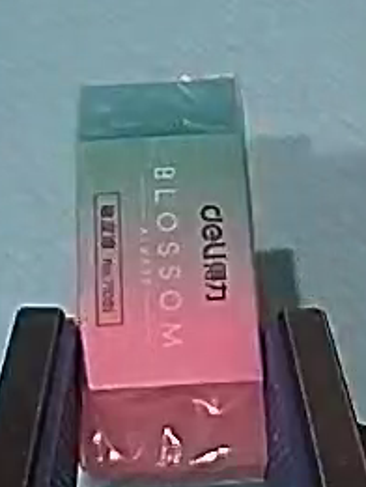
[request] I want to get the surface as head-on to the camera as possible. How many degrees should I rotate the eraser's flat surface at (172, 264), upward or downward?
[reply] Turn it 22° downward.
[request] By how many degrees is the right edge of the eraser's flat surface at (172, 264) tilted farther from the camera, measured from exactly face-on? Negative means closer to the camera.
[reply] -4
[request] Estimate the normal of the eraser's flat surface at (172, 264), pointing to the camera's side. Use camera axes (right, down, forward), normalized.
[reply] x=-0.06, y=-0.40, z=-0.92
